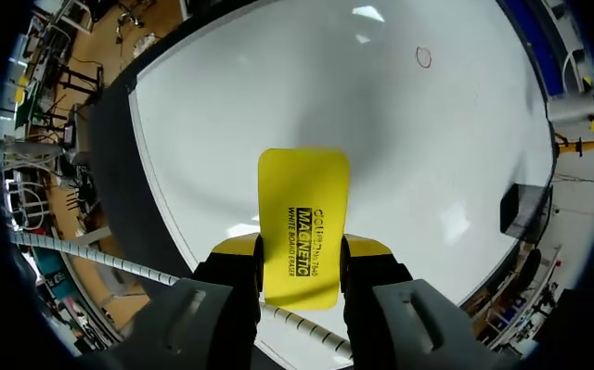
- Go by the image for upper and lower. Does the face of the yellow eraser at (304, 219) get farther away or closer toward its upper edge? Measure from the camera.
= closer
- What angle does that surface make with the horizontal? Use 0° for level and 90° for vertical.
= 2 degrees
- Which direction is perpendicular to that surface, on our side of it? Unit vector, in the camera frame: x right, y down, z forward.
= (-0.02, 0.11, -0.99)
